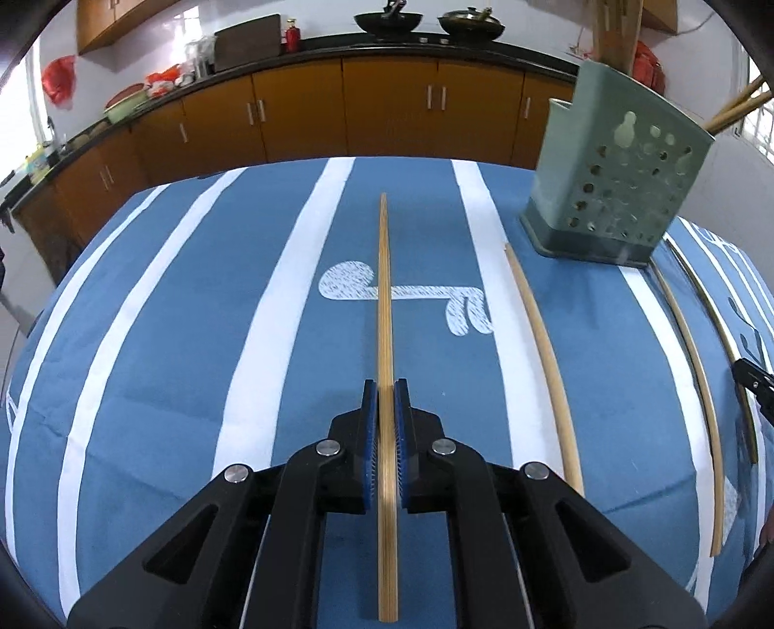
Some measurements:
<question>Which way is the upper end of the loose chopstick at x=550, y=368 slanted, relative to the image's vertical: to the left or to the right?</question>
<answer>To the left</answer>
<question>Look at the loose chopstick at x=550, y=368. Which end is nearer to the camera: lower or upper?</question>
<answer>The lower end</answer>
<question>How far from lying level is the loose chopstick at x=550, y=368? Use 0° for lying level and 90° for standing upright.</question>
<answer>1 degree</answer>
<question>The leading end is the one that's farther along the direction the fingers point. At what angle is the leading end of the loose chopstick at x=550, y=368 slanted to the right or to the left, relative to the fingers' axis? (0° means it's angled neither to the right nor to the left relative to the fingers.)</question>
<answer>2 degrees to the right</answer>
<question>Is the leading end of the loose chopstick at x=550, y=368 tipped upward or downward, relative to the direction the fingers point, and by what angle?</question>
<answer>36 degrees upward</answer>
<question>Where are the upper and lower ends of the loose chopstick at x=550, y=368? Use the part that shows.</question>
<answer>x=507, y=243 and x=575, y=497</answer>
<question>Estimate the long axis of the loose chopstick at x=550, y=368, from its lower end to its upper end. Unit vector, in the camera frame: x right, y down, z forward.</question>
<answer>x=0.02, y=-0.78, z=0.62</answer>
